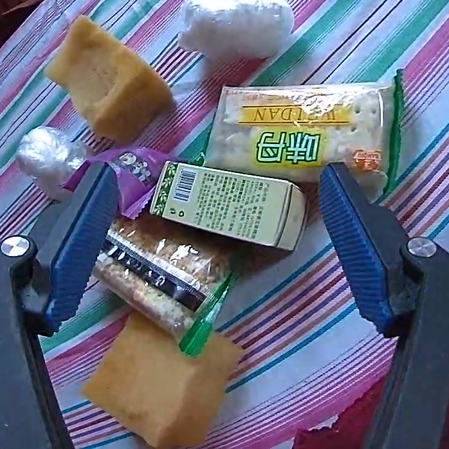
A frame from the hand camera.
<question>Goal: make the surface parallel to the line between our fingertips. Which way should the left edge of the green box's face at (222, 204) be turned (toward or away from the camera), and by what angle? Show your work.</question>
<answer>Normal (right, down, forward): [-0.47, -0.18, -0.87]
Line between the fingertips: [1.00, 0.00, 0.02]
Result: turn it toward the camera by 29 deg</answer>
